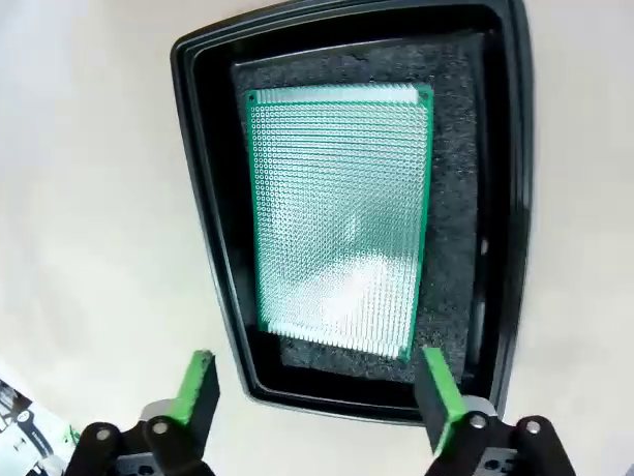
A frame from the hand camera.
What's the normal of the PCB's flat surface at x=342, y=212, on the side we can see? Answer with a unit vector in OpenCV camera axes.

(-0.31, 0.31, -0.90)

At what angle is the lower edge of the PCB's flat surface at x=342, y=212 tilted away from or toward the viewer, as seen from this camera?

away by 15°

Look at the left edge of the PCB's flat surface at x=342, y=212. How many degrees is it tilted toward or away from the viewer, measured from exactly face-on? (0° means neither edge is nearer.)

away by 15°

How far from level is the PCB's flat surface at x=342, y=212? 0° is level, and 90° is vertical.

1°

